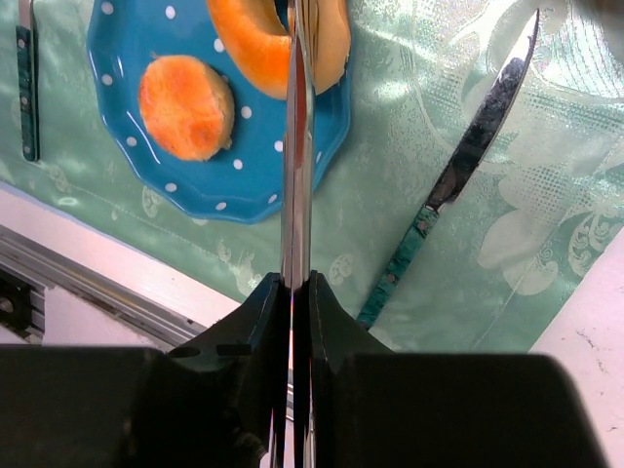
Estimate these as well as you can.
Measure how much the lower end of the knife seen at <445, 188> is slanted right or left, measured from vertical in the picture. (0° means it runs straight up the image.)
left by 32°
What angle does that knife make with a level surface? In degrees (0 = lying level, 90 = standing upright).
2°
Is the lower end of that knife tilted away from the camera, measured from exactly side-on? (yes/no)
yes
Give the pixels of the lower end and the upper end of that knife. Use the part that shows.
<360, 325> and <553, 15>
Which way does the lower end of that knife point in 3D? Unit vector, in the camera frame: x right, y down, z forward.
(-0.38, 0.81, 0.45)
